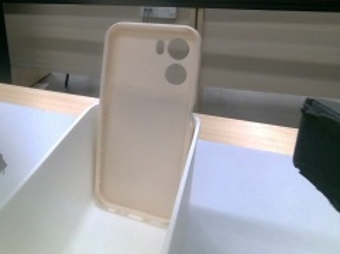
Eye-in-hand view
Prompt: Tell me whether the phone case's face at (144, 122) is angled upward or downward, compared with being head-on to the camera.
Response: downward

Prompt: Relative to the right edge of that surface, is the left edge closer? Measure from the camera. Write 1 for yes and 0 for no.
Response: 0

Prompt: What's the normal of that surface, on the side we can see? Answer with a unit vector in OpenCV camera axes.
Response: (-0.19, 0.22, -0.96)

